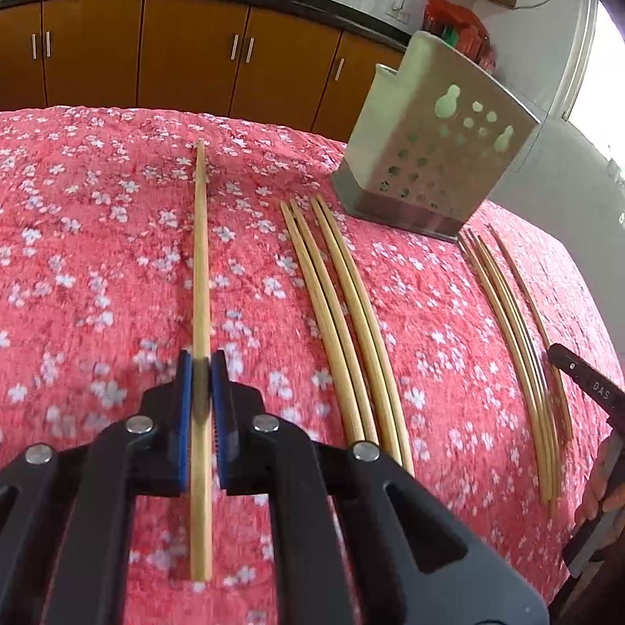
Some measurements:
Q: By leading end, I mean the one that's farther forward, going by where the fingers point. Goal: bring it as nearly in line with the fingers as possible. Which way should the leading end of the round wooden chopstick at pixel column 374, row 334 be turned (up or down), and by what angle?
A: Turn it down by 37 degrees
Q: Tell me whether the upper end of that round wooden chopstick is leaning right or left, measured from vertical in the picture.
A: Left
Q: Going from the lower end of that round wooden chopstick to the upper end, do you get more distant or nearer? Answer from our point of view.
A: More distant
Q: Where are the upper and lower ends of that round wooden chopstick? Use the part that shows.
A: column 315, row 198 and column 412, row 476
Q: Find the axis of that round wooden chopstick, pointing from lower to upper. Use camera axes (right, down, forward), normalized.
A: [-0.26, -0.84, 0.47]
